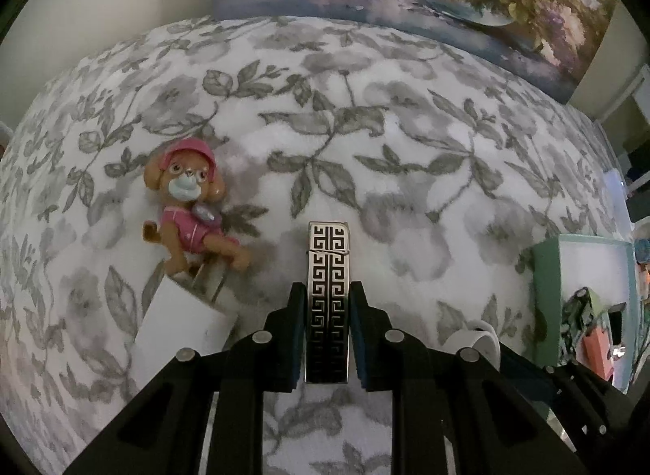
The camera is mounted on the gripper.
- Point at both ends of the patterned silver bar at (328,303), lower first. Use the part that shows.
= (327,383) and (329,222)
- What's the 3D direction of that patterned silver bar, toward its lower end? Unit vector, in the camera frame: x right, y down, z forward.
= [-0.01, 0.97, -0.25]
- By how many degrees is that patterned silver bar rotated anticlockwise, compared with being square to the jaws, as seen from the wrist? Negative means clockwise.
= -1
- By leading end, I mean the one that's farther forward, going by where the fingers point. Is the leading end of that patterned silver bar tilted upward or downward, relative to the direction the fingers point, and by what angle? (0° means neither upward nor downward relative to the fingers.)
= 57° upward.
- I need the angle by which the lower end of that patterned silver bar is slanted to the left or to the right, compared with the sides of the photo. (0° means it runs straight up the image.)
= 1° to the left.
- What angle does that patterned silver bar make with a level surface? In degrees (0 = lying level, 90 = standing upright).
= 1°.
